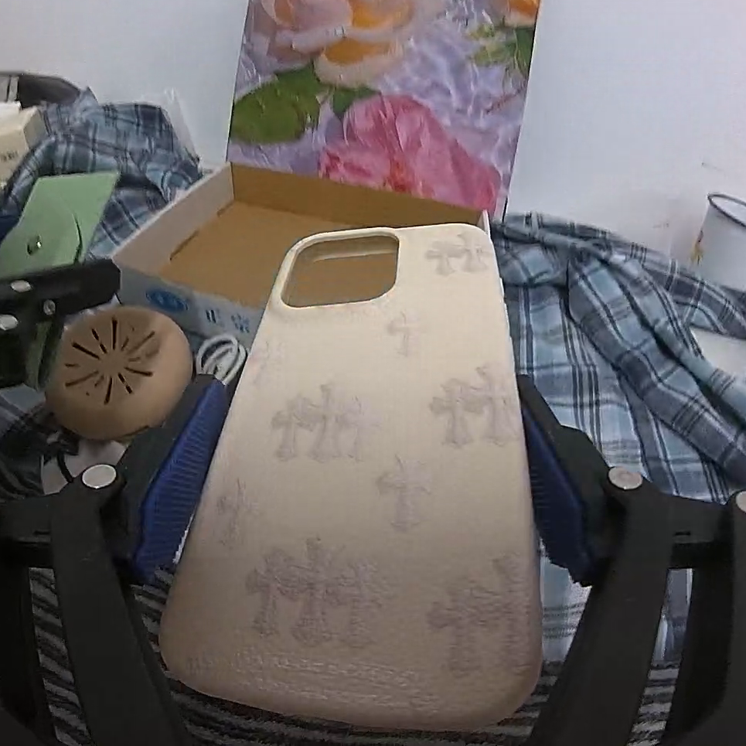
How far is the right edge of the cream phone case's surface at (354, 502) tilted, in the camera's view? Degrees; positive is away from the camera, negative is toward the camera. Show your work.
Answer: Normal (right, down, forward): [-0.13, -0.69, -0.71]
Result: -10
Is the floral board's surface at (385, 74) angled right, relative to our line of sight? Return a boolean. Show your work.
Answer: Normal (right, down, forward): [-0.25, 0.49, -0.83]
Result: False
